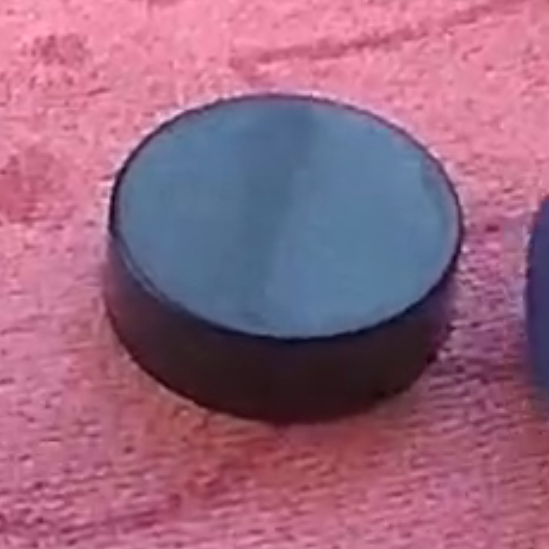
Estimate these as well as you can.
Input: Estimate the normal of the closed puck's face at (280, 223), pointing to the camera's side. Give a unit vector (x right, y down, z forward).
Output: x=0.06, y=-0.67, z=-0.74
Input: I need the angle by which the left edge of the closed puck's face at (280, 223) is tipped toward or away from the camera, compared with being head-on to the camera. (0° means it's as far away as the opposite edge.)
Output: toward the camera by 5 degrees
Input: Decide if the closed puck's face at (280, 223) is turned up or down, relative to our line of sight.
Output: up
